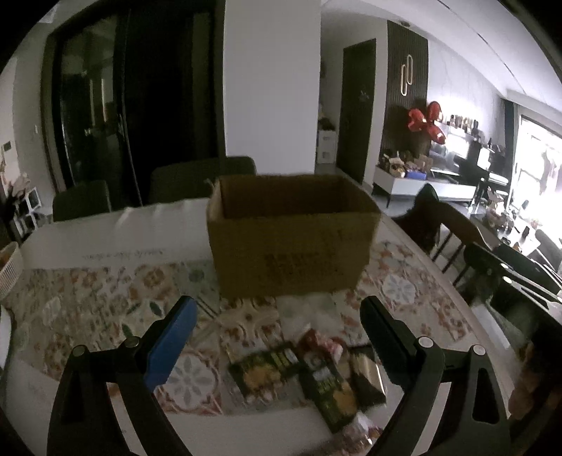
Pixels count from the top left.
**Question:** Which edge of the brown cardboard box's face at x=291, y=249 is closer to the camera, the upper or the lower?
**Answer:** The upper edge.

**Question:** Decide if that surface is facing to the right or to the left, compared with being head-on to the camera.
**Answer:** To the right.

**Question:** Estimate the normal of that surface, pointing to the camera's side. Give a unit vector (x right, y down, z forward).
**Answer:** x=0.12, y=0.57, z=-0.81

